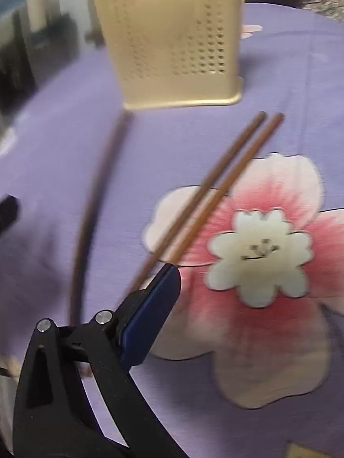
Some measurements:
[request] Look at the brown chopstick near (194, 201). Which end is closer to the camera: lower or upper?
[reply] lower
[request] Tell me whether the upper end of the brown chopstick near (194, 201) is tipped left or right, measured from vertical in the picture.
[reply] right
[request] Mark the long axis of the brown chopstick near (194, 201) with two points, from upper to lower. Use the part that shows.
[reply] (265, 112) and (132, 294)
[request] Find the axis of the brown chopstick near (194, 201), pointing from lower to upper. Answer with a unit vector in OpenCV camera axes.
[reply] x=0.57, y=-0.78, z=0.26
